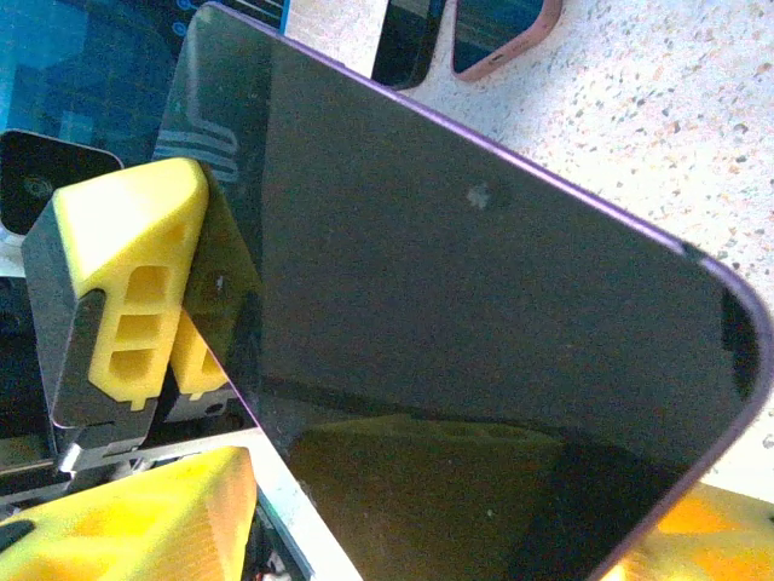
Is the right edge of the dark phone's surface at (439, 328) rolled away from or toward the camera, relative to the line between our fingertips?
toward the camera

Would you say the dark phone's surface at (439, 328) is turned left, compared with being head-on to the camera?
yes

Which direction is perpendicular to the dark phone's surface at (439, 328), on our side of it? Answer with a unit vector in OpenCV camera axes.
x=-0.67, y=0.02, z=-0.74

